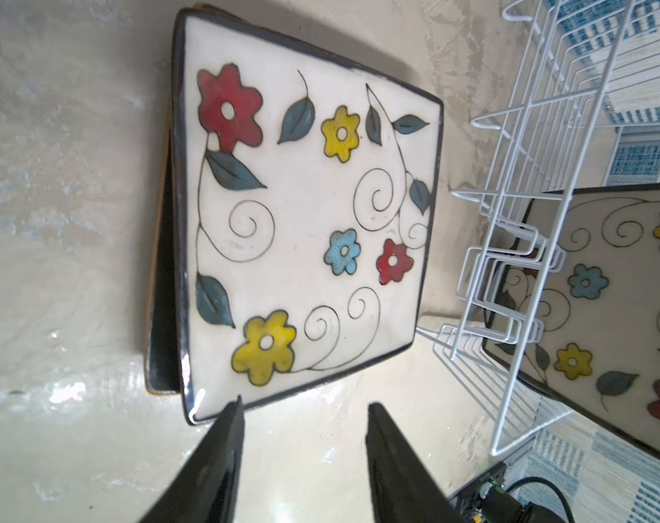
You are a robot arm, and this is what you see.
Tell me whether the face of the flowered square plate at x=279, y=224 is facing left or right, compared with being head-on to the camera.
right

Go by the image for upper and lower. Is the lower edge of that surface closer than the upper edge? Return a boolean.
false

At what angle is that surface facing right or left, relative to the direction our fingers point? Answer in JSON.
{"direction": "right", "degrees": 34}

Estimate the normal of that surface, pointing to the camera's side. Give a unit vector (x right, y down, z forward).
x=0.62, y=0.22, z=-0.75

